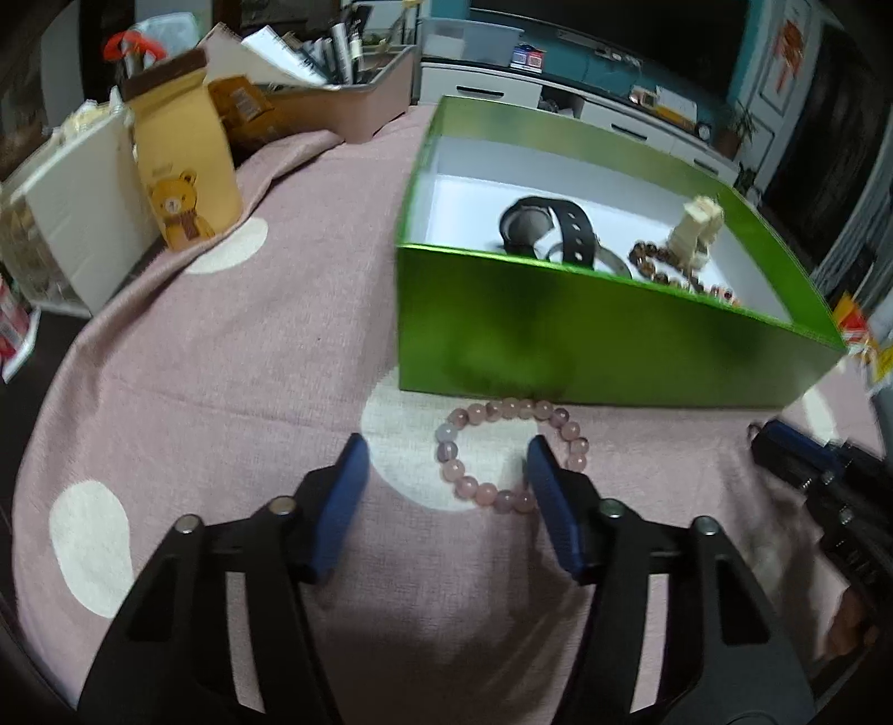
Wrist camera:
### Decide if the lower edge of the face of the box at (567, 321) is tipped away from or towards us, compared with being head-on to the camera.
Away from us.

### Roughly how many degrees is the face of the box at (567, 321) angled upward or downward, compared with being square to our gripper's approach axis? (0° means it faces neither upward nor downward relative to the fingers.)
Downward by 39°.

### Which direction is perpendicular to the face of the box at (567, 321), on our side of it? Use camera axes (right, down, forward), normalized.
x=-0.05, y=0.82, z=-0.56

